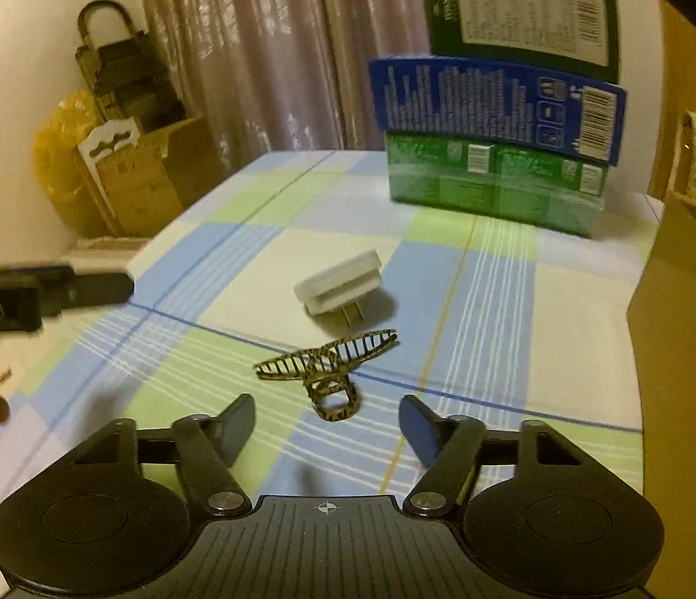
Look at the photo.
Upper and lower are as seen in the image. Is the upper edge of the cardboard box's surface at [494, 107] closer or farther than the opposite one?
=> closer
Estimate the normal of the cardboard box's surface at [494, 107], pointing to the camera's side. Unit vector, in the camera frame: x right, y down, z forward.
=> [-0.41, 0.65, -0.64]
